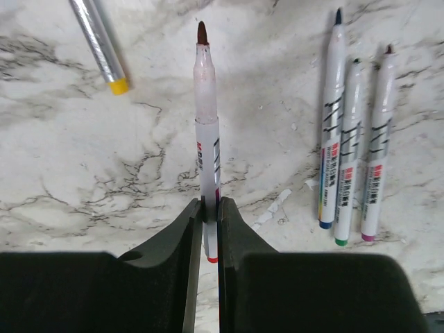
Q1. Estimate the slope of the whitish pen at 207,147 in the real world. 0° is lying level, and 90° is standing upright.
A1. 4 deg

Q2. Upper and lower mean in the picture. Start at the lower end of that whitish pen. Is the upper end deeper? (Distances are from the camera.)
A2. No

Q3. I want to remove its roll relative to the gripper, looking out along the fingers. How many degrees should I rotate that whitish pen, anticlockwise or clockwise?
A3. 0 deg

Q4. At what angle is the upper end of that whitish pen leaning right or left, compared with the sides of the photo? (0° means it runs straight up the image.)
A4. Left by 2 deg

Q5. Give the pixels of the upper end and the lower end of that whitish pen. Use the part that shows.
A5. 203,21 and 212,265

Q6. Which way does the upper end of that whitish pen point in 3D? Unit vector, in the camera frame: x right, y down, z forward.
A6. x=0.00, y=-0.82, z=-0.57

